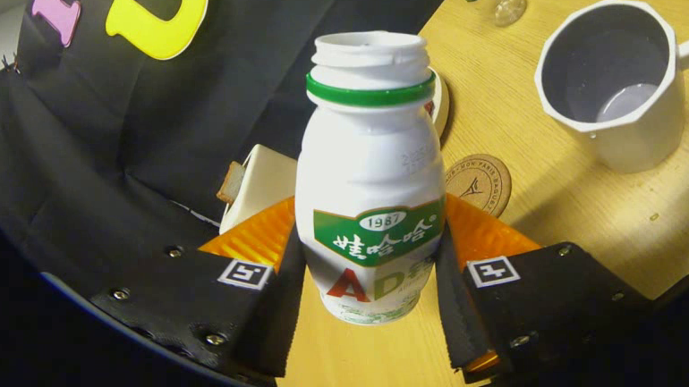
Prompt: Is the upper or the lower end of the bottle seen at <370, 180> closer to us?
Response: upper

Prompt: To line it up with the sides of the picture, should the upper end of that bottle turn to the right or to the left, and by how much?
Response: turn it left by 1°

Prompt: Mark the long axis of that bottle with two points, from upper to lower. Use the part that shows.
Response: <372, 31> and <368, 324>

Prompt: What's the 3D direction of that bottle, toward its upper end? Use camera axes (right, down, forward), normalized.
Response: x=-0.01, y=-0.87, z=-0.49

